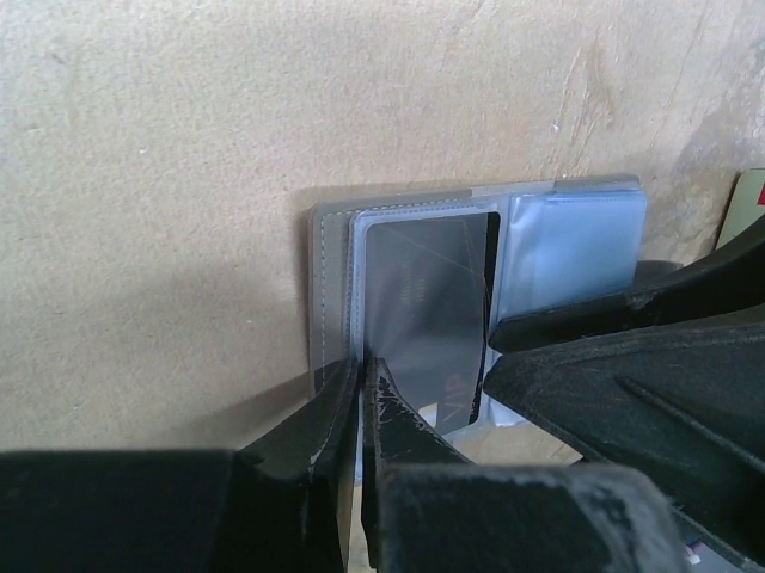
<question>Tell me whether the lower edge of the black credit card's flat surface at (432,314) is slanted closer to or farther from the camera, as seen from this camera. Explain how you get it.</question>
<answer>Normal (right, down, forward): (0.48, 0.27, -0.84)
Result: farther from the camera</answer>
